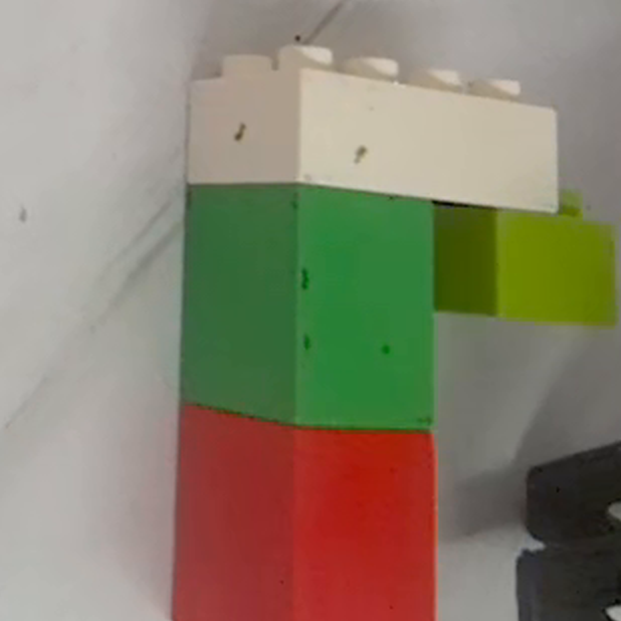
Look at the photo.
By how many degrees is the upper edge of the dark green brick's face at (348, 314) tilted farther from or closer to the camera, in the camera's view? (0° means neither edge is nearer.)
2° closer
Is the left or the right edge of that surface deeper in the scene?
right
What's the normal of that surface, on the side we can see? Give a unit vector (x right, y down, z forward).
(0.63, 0.03, -0.78)
